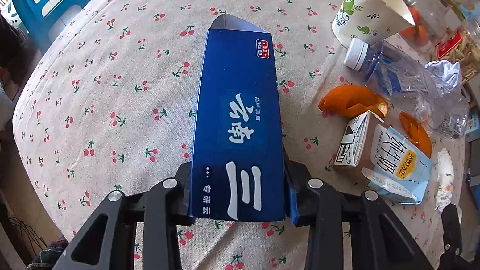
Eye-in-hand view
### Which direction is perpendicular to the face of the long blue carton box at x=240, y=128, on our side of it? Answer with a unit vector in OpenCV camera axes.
[0.06, -0.19, -0.98]

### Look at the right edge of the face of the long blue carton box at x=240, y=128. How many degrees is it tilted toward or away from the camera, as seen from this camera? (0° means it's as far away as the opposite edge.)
4 deg away

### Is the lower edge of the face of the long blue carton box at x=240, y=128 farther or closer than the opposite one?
closer

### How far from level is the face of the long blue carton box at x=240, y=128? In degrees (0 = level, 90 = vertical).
0 deg

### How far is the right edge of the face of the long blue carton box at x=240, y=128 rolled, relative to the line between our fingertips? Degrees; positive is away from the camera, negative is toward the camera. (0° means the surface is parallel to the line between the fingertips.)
4

